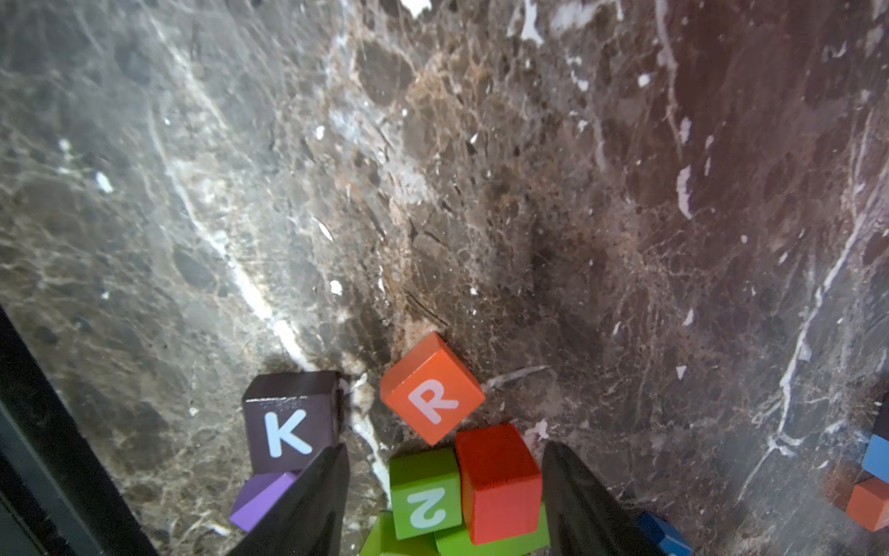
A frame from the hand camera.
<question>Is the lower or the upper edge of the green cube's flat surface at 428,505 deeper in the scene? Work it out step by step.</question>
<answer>Normal (right, down, forward): x=0.22, y=0.25, z=-0.94
Result: Lower</answer>
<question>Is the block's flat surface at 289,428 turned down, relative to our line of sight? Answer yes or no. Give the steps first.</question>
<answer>Normal (right, down, forward): x=0.22, y=0.23, z=-0.95
Result: Yes</answer>
